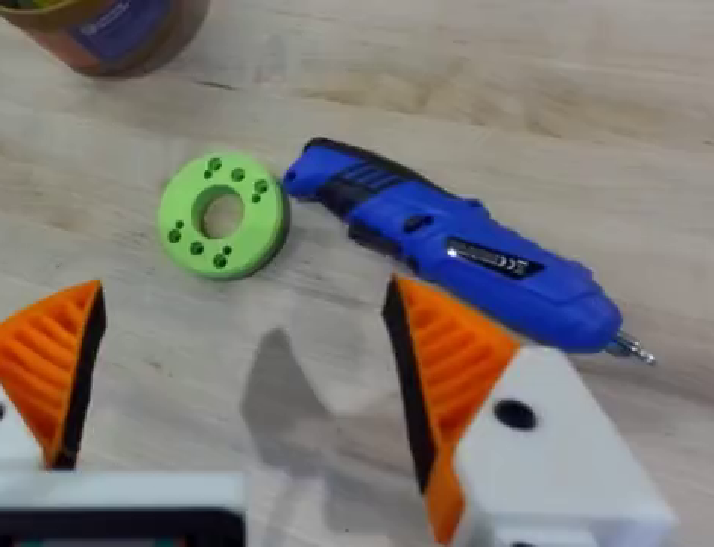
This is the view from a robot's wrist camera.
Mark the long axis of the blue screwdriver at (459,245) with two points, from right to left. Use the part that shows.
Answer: (652,365) and (301,148)
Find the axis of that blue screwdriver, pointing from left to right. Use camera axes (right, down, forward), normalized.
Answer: [0.80, 0.57, -0.18]
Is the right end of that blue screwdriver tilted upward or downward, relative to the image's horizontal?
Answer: down
